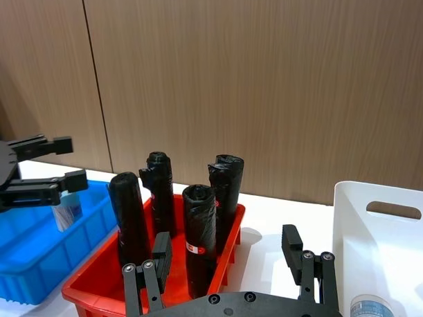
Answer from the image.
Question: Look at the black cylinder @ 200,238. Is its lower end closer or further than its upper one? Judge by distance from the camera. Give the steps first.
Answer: Ends: lower 202,297; upper 199,185
Axis, upper to lower (right, down, forward): x=0.01, y=0.93, z=0.37
Result: Further.

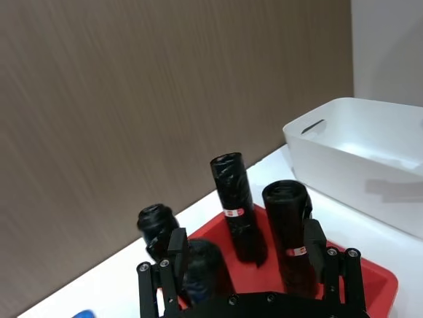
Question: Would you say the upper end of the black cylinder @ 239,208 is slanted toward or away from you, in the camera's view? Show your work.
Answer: Ends: upper 224,154; lower 255,266
Axis, lower to upper (right, down, forward): x=-0.26, y=-0.90, z=-0.35
Result: Toward.

